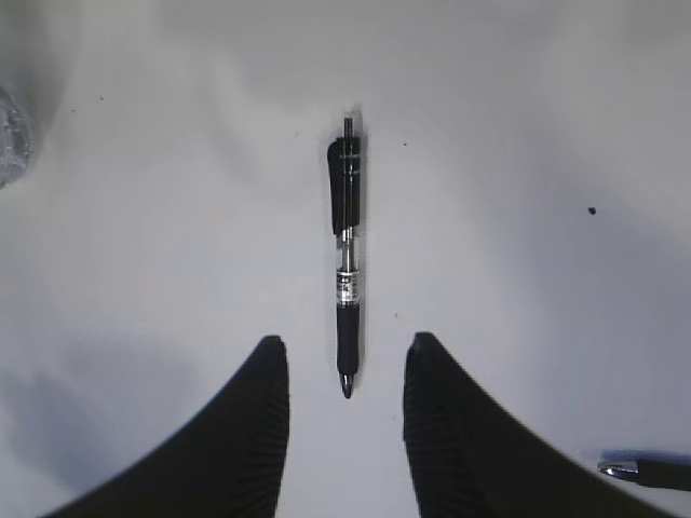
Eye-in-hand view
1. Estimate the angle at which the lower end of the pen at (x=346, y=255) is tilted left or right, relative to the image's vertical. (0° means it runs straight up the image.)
right by 1°
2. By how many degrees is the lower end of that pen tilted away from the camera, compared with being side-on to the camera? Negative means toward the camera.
18
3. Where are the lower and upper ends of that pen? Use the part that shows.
(x=348, y=397) and (x=343, y=117)
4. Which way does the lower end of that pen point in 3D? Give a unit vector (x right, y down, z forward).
[0.02, 0.95, 0.30]
